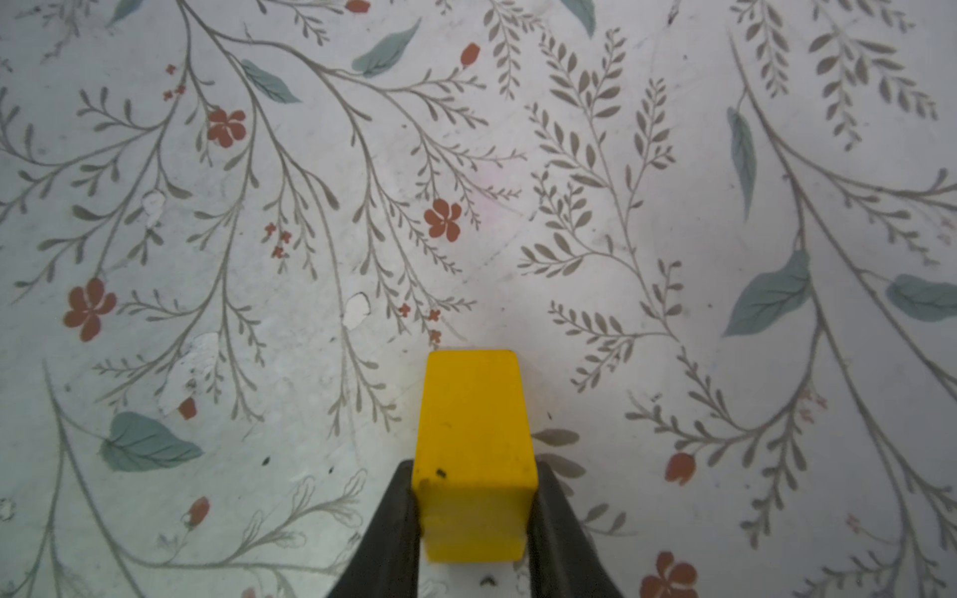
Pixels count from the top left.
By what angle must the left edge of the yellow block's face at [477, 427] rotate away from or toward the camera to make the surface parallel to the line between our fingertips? turn it 1 degree toward the camera
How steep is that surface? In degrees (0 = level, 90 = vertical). 44 degrees
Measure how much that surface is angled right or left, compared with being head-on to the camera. 0 degrees
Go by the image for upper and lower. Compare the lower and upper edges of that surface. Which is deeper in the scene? upper
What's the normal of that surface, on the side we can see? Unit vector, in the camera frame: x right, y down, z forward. x=0.00, y=-0.79, z=-0.61
